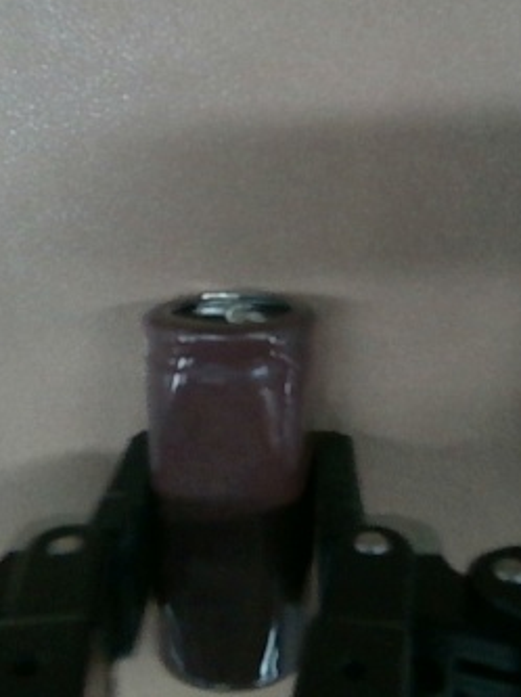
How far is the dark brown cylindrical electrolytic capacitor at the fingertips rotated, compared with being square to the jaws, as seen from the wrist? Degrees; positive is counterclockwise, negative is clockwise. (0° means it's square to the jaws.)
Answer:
0
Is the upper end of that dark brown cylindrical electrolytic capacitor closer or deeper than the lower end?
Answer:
Closer.
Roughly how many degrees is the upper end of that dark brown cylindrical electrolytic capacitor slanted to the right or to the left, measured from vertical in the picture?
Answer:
Left by 2 degrees.
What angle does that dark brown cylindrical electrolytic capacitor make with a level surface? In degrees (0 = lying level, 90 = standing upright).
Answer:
1 degree.
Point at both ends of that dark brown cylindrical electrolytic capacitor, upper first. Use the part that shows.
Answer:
(226, 293) and (237, 688)
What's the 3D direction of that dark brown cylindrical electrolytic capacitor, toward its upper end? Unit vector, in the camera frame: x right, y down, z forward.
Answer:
(-0.02, -0.96, -0.27)
